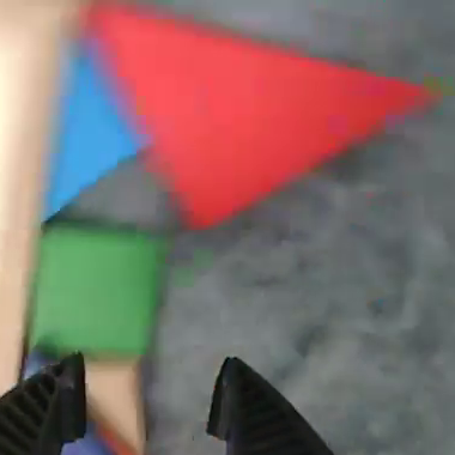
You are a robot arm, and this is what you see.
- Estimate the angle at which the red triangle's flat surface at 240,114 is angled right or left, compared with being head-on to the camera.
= Right by 13 deg.
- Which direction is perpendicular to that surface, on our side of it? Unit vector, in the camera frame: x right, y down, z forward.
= x=0.20, y=0.23, z=-0.95
